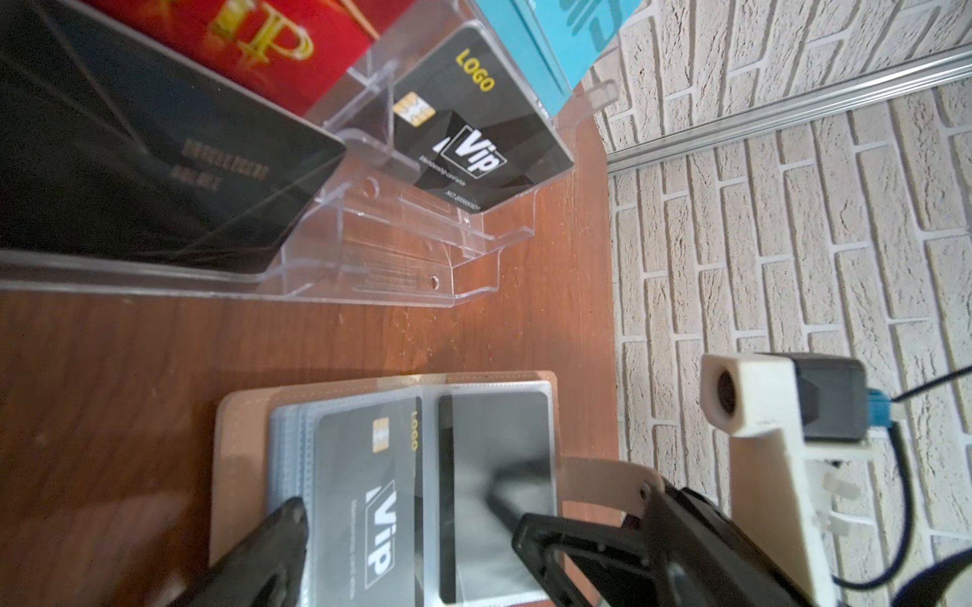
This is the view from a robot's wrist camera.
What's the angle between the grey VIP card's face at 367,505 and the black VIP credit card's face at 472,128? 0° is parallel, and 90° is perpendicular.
79 degrees

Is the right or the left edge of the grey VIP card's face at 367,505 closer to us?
the left edge

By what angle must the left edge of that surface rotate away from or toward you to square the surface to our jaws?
turn it away from me by 59 degrees

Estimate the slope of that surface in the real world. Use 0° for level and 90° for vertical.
2 degrees

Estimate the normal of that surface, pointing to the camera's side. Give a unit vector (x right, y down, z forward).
(0.88, -0.10, -0.47)

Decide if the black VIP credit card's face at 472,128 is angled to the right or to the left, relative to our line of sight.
to the right

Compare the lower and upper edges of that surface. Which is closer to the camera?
the upper edge

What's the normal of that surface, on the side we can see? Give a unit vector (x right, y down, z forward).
(0.23, 0.96, -0.16)

